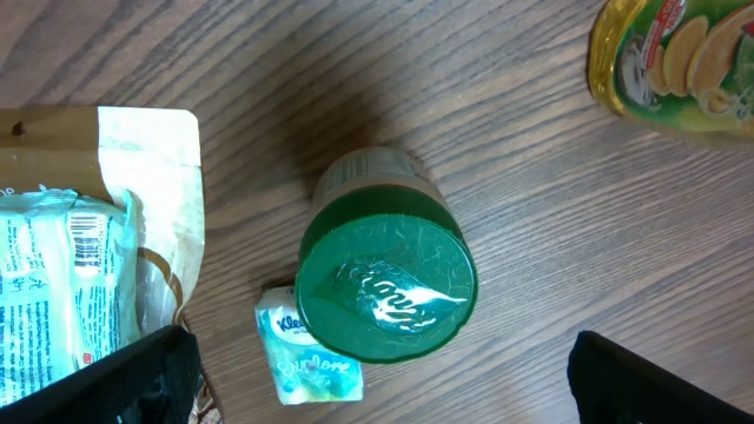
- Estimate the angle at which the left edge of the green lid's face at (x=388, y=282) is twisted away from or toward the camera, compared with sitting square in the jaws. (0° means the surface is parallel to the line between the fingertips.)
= 0 deg
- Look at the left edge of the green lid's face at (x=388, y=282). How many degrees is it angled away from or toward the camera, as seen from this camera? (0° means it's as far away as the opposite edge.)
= toward by 2 deg
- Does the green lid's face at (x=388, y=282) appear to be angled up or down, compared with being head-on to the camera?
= down
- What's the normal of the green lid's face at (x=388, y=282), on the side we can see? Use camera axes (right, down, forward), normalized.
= (0.00, 0.33, -0.94)
